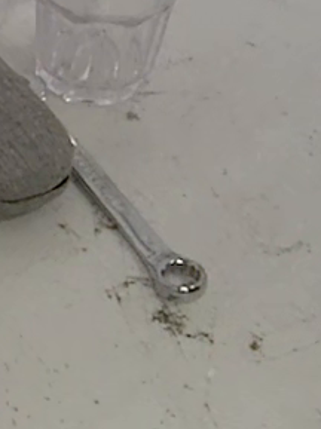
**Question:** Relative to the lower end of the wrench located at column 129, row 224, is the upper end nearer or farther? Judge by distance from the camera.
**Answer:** Farther

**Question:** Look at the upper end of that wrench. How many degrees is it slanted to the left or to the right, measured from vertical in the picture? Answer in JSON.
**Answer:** {"direction": "left", "degrees": 40}

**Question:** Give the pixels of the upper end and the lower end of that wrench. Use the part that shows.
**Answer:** column 68, row 151 and column 192, row 299

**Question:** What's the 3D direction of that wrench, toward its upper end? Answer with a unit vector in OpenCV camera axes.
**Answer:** x=-0.55, y=-0.62, z=0.55

